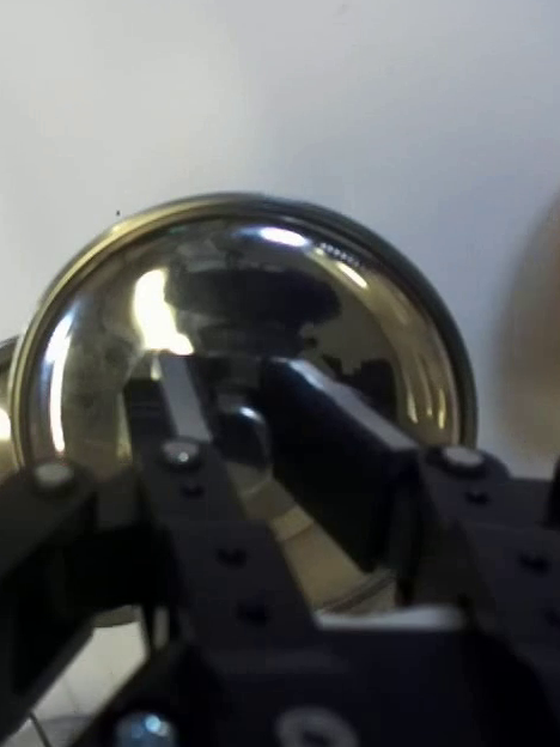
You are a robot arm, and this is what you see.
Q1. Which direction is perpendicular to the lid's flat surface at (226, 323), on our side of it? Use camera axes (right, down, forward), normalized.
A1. x=0.04, y=0.19, z=-0.98

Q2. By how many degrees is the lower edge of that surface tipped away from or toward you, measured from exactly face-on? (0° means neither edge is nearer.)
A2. 8 degrees away

